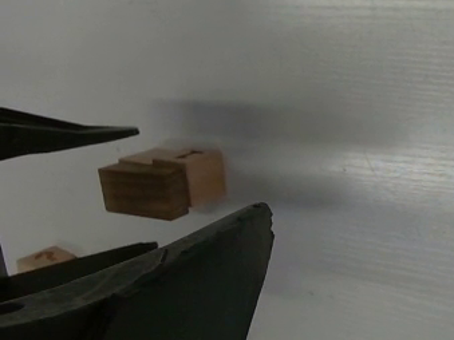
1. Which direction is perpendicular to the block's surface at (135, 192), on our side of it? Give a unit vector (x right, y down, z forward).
x=-0.67, y=0.24, z=-0.70
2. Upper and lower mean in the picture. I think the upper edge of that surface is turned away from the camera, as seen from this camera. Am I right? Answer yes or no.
no
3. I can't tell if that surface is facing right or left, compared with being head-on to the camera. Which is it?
left
